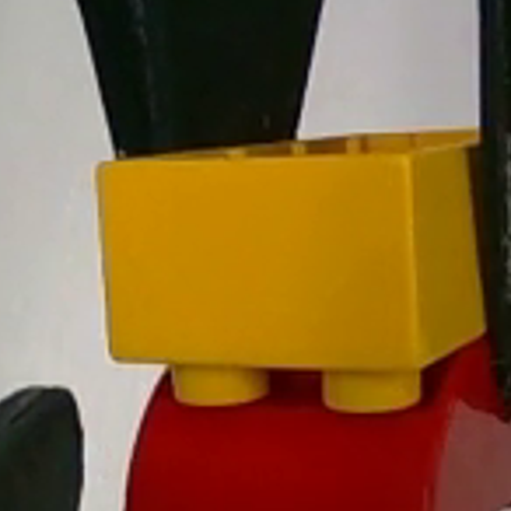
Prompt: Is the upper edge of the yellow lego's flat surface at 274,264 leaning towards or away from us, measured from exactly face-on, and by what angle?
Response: 7 deg towards us

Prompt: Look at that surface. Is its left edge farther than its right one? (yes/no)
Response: Yes

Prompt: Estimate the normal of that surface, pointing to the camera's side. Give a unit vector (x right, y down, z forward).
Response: x=-0.43, y=0.11, z=-0.90

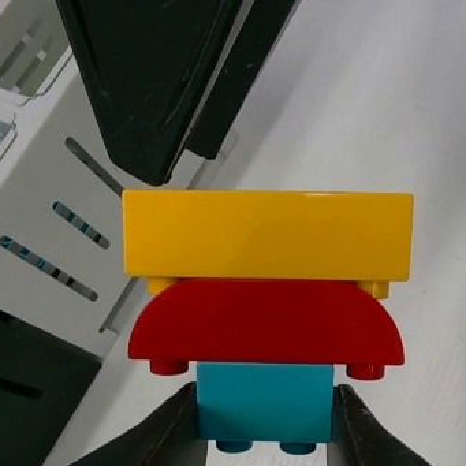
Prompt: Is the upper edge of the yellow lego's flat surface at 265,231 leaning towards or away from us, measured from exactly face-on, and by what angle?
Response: 3 deg away from us

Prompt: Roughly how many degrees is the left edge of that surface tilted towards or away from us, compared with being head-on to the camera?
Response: 3 deg away from us

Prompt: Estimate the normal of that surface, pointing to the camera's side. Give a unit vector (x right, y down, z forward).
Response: x=-0.12, y=-0.05, z=-0.99

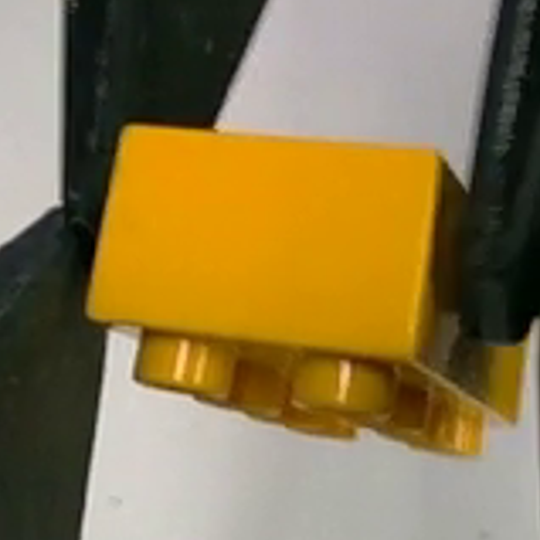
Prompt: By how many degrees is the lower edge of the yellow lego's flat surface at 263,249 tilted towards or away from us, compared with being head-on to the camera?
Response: 10 deg towards us

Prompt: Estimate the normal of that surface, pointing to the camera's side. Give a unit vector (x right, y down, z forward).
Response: x=-0.29, y=-0.14, z=-0.95

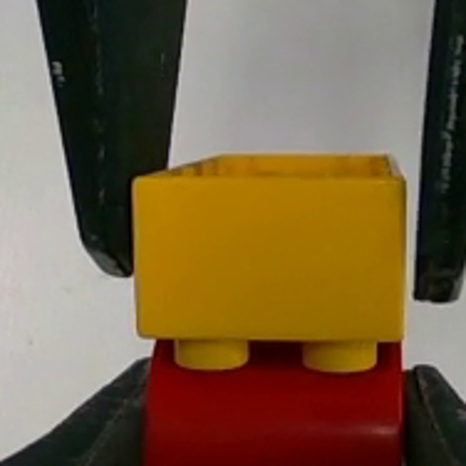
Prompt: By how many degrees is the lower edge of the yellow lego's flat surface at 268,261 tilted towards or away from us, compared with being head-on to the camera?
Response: 9 deg away from us

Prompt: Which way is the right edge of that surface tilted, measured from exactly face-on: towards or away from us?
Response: Towards us

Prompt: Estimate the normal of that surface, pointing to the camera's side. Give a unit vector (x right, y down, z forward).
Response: x=-0.20, y=0.12, z=-0.97

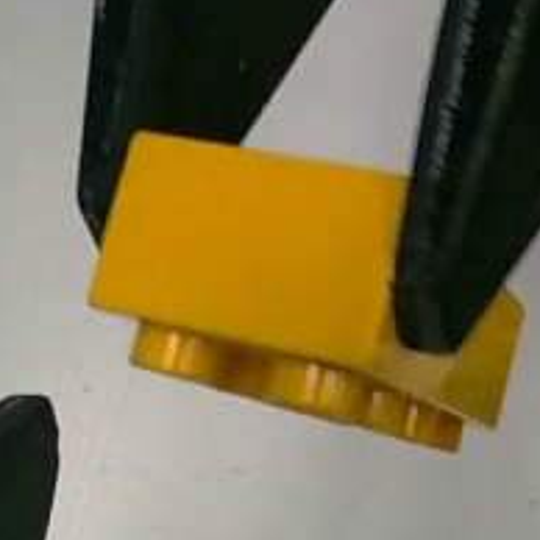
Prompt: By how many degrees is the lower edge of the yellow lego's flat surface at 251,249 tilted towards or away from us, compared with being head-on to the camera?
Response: 11 deg towards us

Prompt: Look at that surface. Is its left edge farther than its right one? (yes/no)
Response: Yes

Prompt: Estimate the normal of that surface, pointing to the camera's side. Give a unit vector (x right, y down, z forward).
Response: x=-0.35, y=-0.16, z=-0.92

